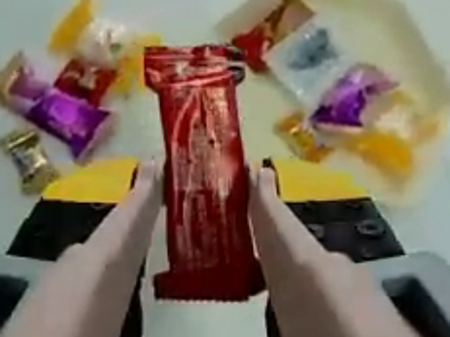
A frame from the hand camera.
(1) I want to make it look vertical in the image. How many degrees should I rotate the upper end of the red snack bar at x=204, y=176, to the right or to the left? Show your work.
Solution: Ends: upper x=192, y=47; lower x=217, y=303
Result: Turn it right by 6°.
